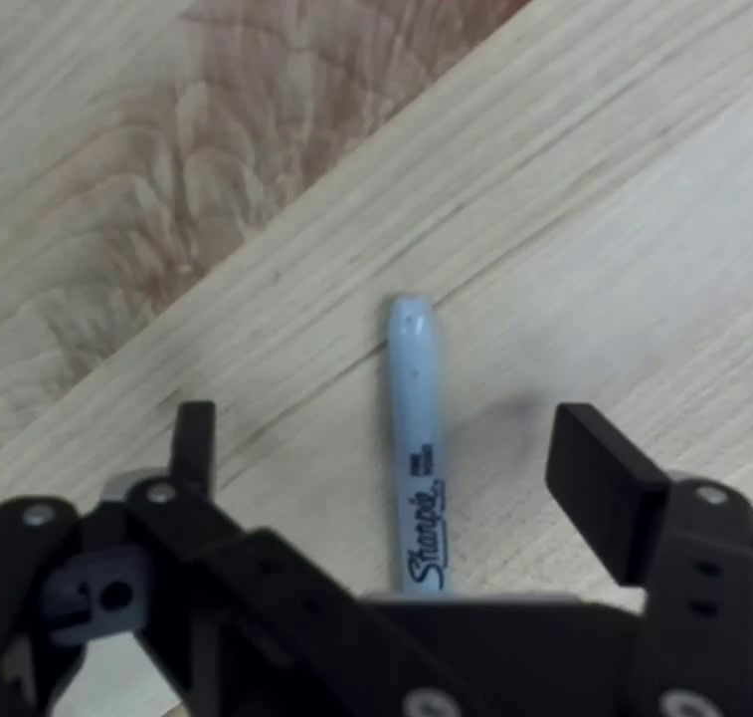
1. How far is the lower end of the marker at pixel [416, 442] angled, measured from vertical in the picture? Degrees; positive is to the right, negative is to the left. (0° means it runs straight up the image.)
2
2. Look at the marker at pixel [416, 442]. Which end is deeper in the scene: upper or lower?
Lower
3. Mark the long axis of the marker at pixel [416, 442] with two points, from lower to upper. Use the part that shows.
[422, 598] and [412, 293]
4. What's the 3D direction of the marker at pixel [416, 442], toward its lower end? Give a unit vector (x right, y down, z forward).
(0.05, 0.94, 0.34)
